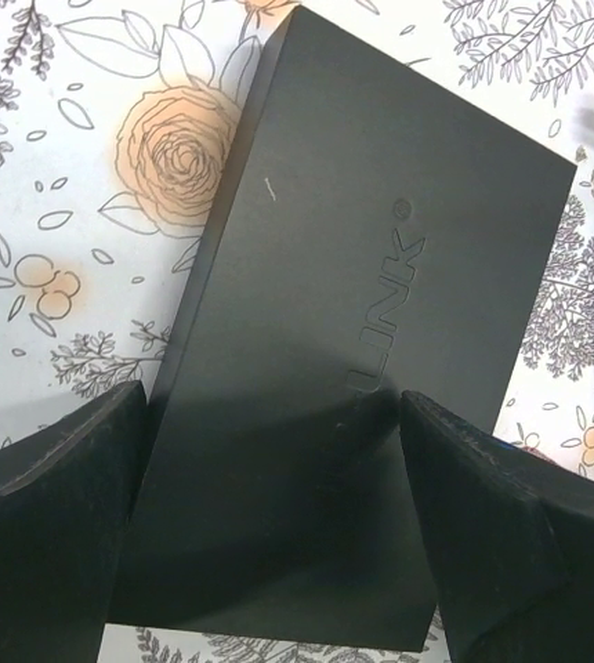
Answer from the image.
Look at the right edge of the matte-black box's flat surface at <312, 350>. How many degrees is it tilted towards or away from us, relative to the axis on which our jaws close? away by 20°
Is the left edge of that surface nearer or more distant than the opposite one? nearer
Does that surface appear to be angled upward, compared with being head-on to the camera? no
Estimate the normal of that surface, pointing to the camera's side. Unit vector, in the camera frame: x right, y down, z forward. x=0.37, y=0.11, z=-0.92
